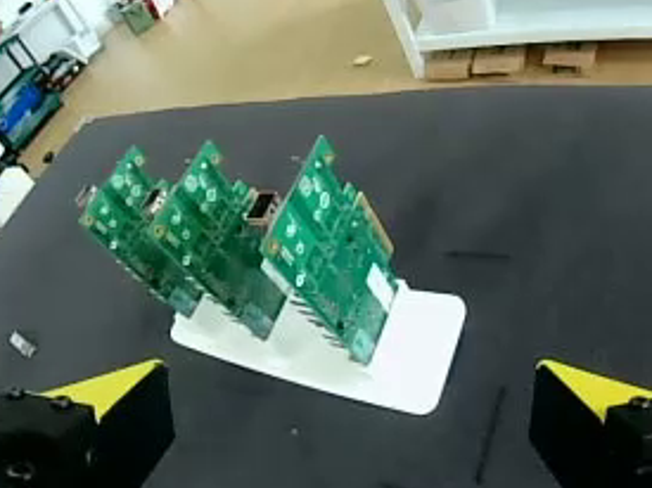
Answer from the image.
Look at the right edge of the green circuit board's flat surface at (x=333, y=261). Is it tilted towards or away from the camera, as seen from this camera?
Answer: Away from the camera.
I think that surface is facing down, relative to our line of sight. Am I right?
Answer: Yes.
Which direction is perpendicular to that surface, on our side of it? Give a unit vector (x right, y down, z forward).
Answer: x=0.83, y=0.10, z=-0.56
